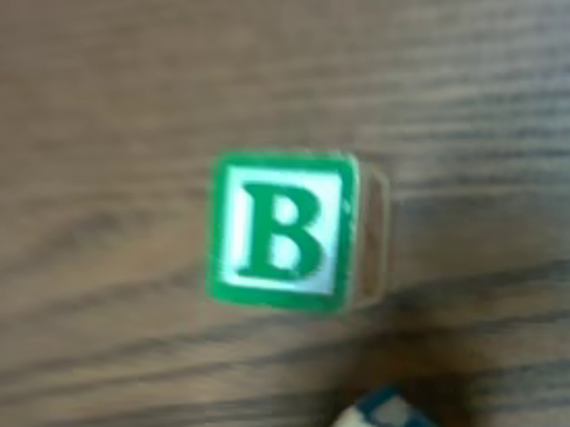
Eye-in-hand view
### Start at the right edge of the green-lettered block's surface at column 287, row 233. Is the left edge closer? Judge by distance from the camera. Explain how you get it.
Normal (right, down, forward): x=-0.35, y=-0.07, z=-0.93
Result: No

